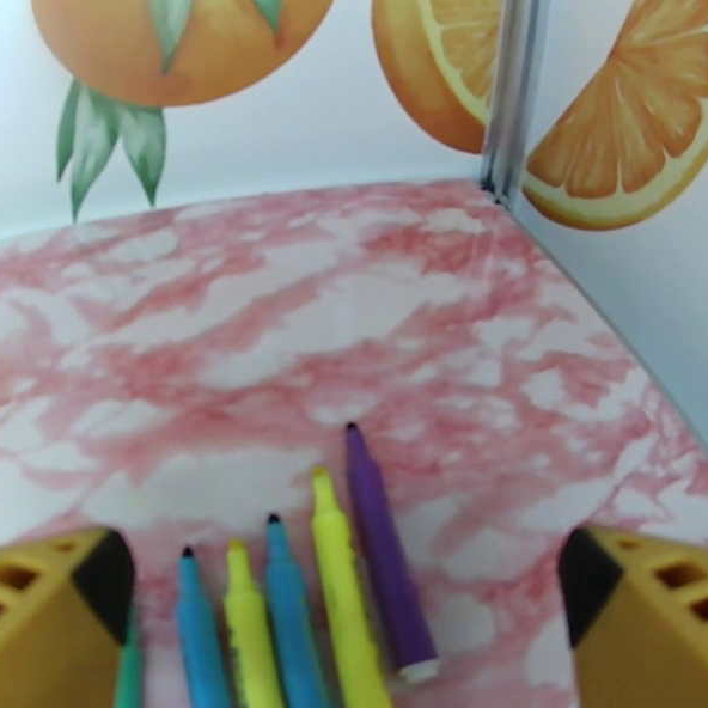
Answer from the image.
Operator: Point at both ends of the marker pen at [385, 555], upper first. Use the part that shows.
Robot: [349, 424] and [421, 681]
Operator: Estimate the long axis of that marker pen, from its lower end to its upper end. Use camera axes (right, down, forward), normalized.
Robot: x=-0.21, y=-0.67, z=0.71
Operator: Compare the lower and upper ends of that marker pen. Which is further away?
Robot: the upper end
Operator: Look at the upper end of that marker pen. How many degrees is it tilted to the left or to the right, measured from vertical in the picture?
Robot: 16 deg to the left
